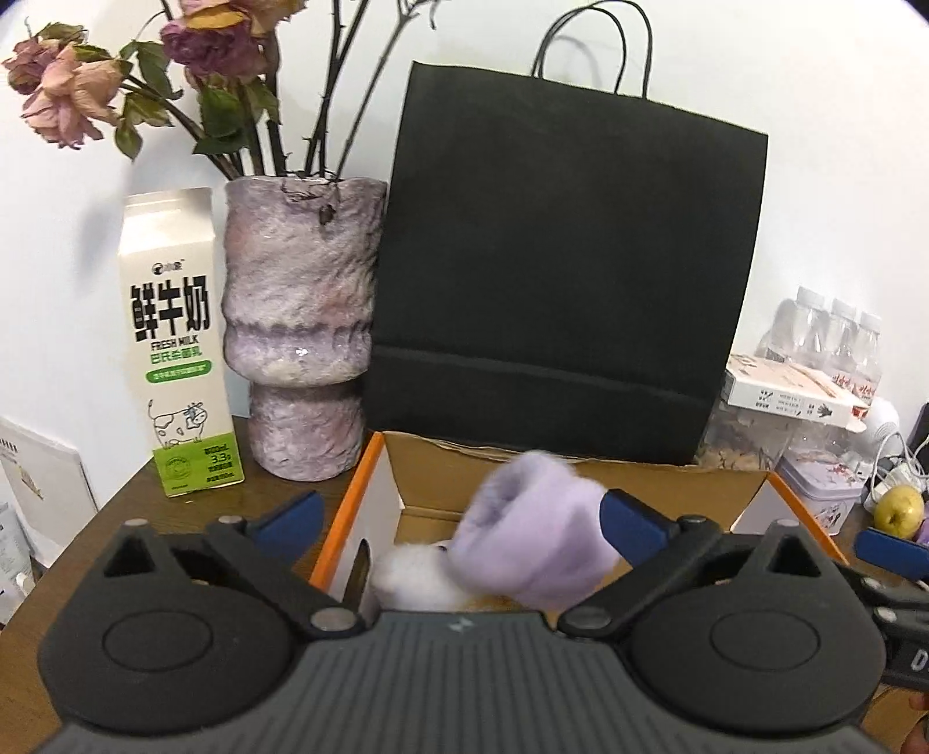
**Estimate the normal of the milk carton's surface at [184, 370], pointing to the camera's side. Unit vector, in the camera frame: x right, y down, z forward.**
(0.58, 0.36, -0.73)

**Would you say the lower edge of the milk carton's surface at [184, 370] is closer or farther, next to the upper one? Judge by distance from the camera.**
farther

